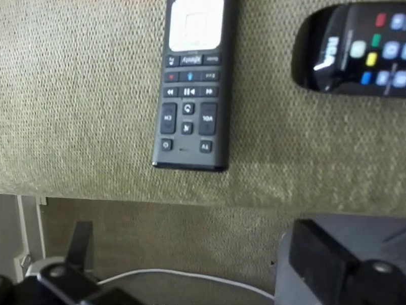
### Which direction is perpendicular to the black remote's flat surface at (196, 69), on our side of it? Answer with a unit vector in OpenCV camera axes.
[-0.17, -0.04, -0.99]

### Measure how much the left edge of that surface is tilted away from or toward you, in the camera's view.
away by 11°

